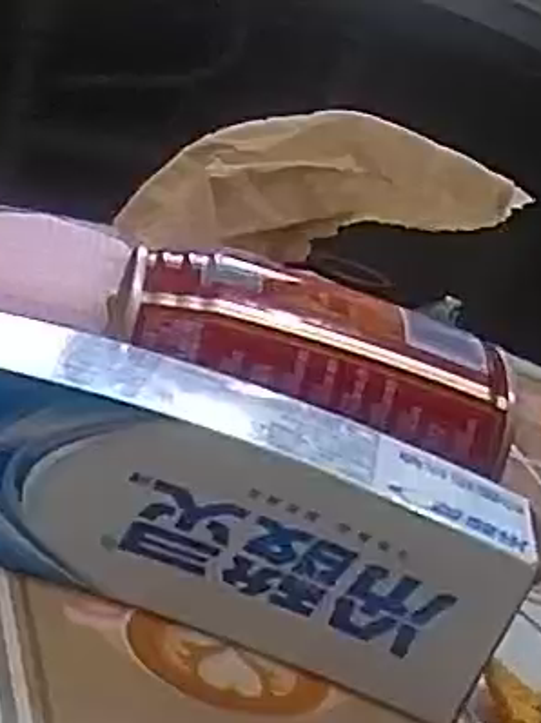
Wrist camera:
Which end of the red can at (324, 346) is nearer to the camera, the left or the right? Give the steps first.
Ends: right (522, 432); left (120, 281)
Axis, left to right (right, down, forward): (0.93, 0.34, 0.13)
Result: left
